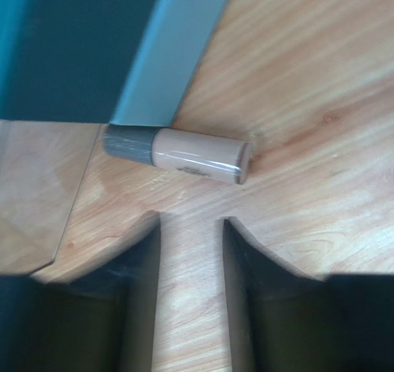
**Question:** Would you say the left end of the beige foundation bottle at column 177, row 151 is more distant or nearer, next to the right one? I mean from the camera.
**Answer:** More distant.

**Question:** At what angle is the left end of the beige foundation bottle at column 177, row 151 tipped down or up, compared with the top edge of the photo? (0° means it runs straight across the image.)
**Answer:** Up by 11 degrees.

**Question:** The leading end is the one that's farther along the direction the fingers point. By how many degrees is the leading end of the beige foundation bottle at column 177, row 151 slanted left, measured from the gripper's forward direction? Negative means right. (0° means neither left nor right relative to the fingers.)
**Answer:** 69

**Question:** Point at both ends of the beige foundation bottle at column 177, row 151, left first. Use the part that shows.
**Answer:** column 103, row 136 and column 249, row 165

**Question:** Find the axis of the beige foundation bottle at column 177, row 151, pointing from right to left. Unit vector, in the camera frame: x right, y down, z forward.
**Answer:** [-0.93, -0.22, 0.30]

